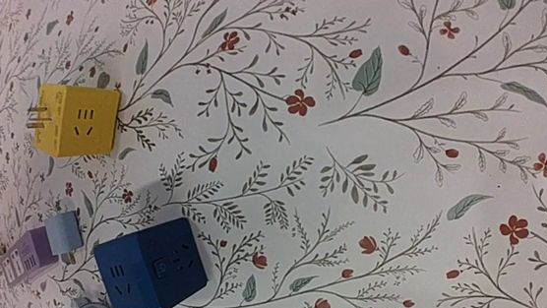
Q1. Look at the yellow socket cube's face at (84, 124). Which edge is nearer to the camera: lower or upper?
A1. Upper.

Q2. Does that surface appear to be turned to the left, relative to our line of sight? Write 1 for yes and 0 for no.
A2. 0

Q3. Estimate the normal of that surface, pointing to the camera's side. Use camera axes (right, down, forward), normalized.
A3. [0.86, 0.25, -0.44]

